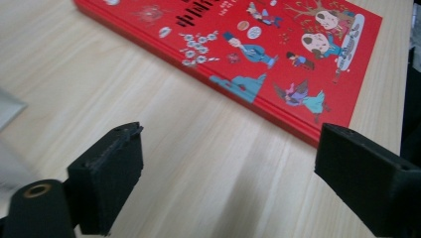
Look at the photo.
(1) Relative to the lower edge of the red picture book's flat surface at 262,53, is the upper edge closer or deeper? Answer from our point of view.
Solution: deeper
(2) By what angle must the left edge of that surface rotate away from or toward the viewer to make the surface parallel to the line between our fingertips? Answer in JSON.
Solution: {"turn": "away", "degrees": 6}
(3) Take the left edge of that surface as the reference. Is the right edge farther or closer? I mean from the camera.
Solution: farther
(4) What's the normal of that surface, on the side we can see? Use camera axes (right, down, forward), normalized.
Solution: (0.11, -0.43, -0.90)
